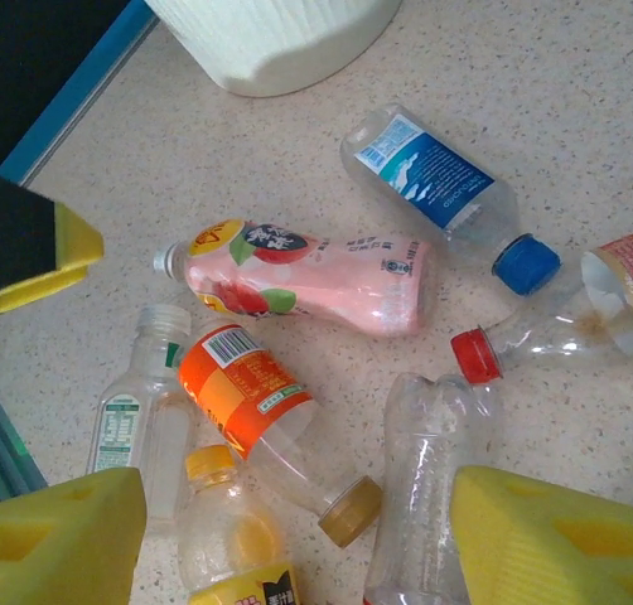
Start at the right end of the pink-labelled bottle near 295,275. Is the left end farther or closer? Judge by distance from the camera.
Farther
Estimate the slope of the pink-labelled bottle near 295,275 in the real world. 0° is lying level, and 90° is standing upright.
3 degrees
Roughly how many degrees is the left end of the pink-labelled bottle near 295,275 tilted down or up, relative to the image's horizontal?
7 degrees up
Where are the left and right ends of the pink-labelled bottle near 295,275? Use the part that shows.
154,257 and 436,294
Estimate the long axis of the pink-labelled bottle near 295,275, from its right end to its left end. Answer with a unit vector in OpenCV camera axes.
(-0.92, -0.14, 0.37)
